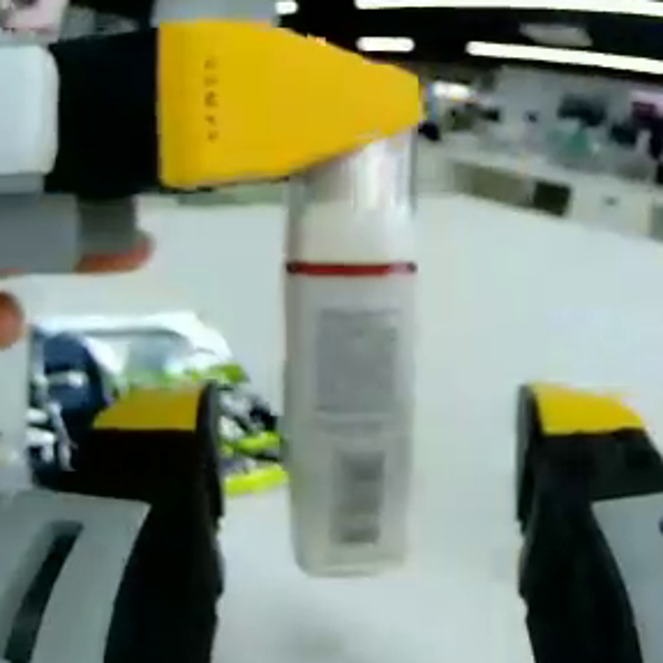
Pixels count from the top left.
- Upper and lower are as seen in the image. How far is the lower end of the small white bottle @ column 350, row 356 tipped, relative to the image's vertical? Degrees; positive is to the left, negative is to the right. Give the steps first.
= Ends: lower column 348, row 575; upper column 354, row 132
Result: 1
